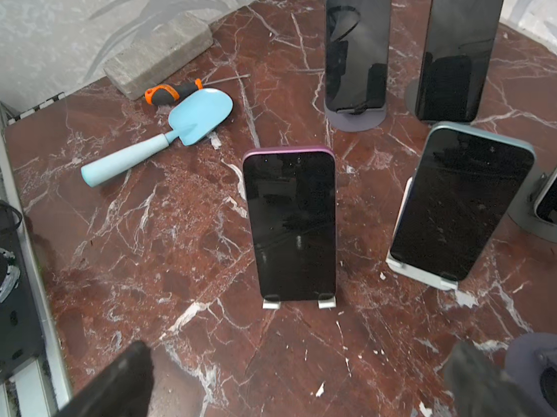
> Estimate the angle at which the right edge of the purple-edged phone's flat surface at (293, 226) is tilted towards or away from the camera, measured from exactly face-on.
2° towards
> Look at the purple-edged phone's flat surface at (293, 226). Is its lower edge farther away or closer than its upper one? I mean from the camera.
farther away
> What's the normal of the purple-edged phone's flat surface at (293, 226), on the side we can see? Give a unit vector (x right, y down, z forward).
[-0.06, 0.59, -0.81]
